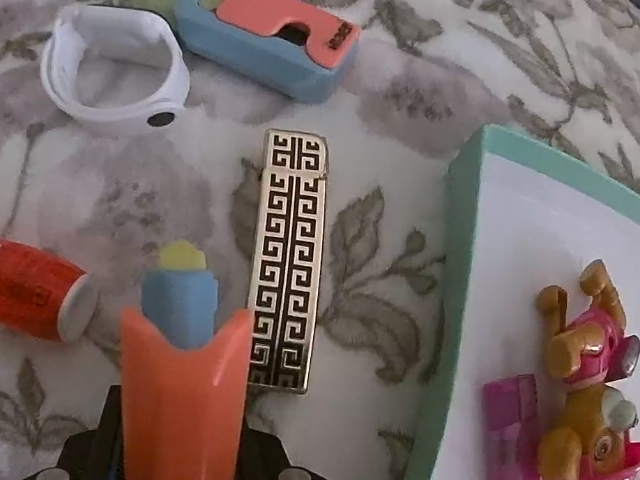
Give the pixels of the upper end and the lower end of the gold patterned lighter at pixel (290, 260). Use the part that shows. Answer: (299, 131) and (273, 389)
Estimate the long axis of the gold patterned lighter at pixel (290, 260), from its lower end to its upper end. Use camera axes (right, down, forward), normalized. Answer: [0.08, -0.96, 0.27]
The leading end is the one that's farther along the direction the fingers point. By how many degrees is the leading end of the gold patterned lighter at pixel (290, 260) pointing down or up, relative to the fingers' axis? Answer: 68 degrees up
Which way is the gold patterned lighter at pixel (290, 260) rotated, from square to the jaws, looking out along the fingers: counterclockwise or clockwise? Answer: clockwise
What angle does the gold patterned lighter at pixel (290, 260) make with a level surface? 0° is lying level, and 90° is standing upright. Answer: 5 degrees
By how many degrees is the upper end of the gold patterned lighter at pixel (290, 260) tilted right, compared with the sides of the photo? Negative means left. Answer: 6
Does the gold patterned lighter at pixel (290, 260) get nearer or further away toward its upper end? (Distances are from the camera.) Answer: further away
